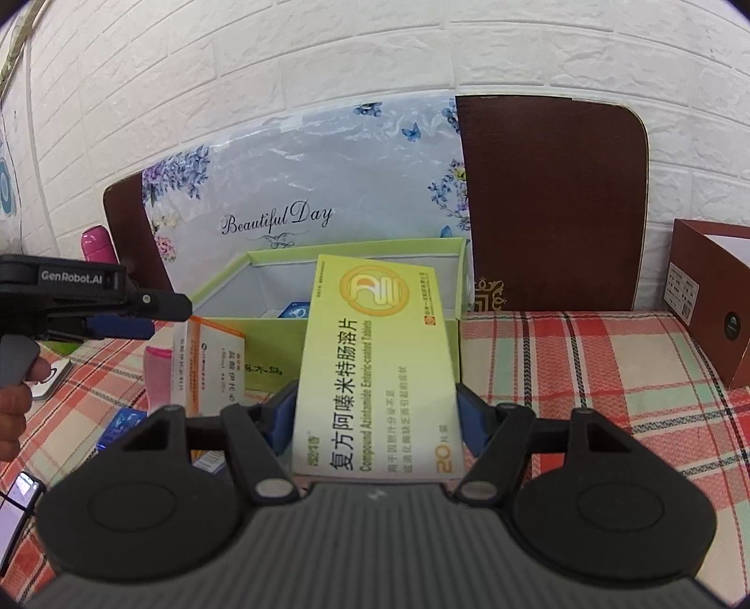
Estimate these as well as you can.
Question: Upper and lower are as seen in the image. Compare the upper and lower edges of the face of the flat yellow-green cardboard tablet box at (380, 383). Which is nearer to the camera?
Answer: the lower edge

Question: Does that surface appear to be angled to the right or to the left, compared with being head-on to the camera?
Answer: to the right

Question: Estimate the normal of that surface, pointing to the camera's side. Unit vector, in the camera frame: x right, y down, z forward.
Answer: (0.11, -0.68, -0.73)

